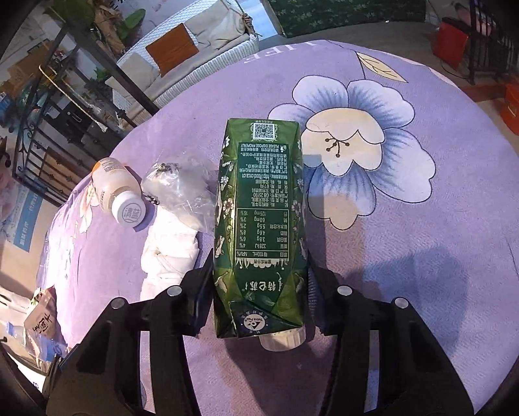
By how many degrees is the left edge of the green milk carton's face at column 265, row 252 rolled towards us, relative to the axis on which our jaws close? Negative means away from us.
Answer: 4
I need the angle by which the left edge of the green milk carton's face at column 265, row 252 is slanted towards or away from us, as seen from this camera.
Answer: towards by 5 degrees
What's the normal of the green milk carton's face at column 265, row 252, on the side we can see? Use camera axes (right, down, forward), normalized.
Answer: (0.07, -0.16, -0.98)
